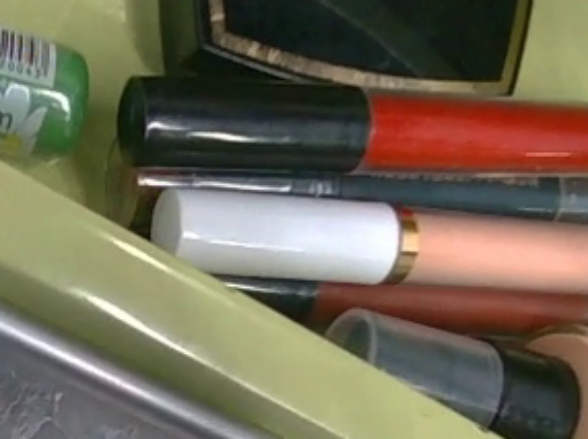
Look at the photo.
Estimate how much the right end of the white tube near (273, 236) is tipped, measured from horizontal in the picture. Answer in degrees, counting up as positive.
-6
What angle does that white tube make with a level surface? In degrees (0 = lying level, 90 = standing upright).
2 degrees
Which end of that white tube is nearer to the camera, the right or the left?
left
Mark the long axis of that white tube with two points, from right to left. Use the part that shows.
(399, 249) and (152, 224)
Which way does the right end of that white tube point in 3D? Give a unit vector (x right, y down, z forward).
[0.89, 0.11, 0.44]
